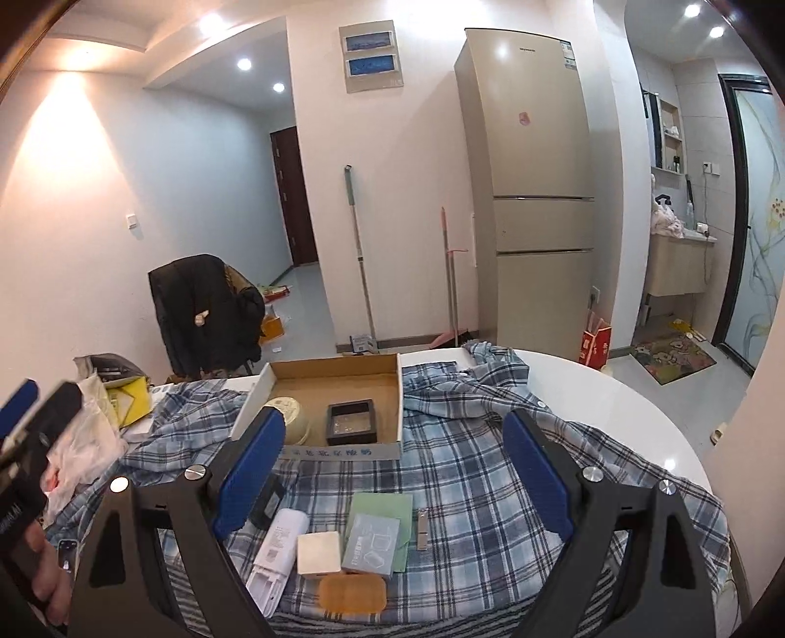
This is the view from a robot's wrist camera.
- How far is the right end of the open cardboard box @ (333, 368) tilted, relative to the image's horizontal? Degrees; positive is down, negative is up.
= -4
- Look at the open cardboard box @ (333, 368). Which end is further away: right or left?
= the left end
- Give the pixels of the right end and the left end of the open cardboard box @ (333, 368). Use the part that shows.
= (397, 362) and (270, 372)
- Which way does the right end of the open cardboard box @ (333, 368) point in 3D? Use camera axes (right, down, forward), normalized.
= [0.99, -0.11, -0.08]
